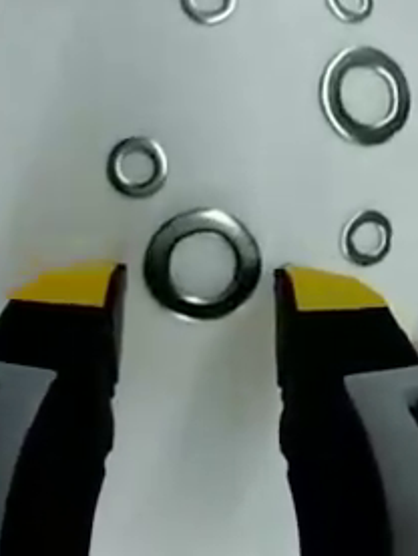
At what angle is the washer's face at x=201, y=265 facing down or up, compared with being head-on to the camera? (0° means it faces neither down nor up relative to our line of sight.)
Down by 8 degrees.

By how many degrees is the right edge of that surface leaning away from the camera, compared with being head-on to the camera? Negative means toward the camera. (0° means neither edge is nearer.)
4

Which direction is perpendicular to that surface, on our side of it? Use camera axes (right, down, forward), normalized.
[0.08, 0.17, -0.98]

